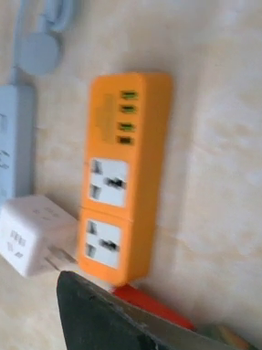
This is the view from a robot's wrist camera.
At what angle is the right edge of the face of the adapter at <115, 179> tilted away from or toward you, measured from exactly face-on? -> Toward by 38°
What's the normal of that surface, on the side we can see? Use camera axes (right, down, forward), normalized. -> x=-0.58, y=0.08, z=-0.81
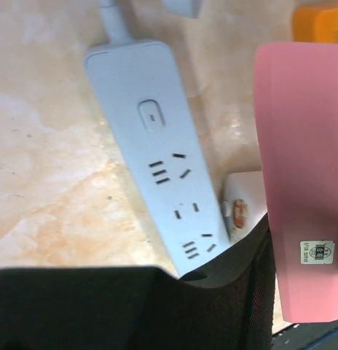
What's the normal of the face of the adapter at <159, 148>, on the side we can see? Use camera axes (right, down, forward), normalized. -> x=0.20, y=0.43, z=-0.88
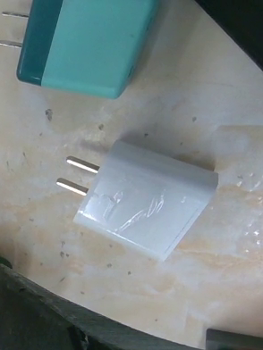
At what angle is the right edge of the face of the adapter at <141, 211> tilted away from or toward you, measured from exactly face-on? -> Toward by 8°
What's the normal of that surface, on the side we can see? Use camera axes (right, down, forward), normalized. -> x=-0.14, y=0.30, z=-0.94
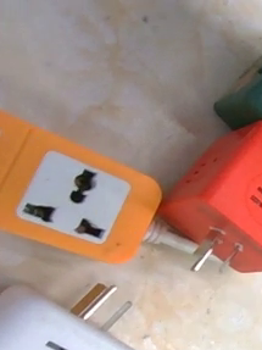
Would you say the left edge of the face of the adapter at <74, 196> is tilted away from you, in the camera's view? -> No
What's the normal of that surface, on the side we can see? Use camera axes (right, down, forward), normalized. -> x=0.22, y=-0.04, z=-0.98
